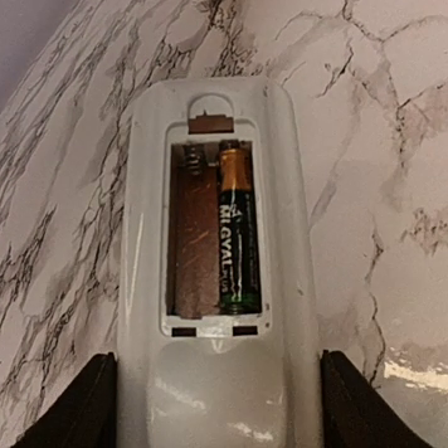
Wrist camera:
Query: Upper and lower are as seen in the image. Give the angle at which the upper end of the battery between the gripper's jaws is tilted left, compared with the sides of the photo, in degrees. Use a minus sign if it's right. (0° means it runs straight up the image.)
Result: 2
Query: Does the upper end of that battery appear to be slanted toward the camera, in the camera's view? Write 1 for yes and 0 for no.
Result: 0
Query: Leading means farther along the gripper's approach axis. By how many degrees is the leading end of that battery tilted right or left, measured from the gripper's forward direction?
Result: 0 deg
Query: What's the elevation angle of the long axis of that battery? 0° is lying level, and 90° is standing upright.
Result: 9 deg
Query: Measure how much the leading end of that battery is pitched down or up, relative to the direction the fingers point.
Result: 36 deg up
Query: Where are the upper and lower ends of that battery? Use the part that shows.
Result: (234, 141) and (240, 313)
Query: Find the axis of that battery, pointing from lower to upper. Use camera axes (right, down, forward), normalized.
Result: (-0.02, -0.94, 0.35)
